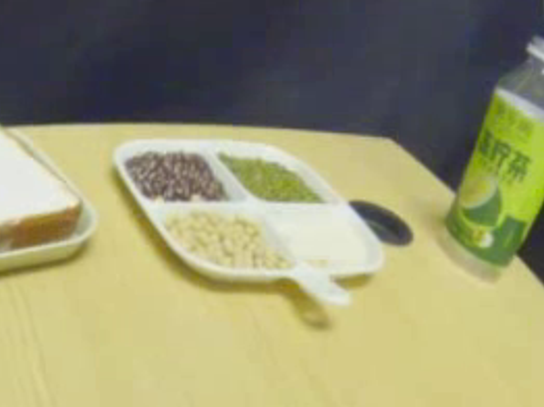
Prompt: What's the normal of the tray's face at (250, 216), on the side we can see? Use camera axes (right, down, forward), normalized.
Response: x=0.30, y=-0.82, z=-0.49

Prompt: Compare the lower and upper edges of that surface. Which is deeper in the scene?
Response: Upper

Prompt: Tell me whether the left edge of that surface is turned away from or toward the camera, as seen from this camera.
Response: Toward

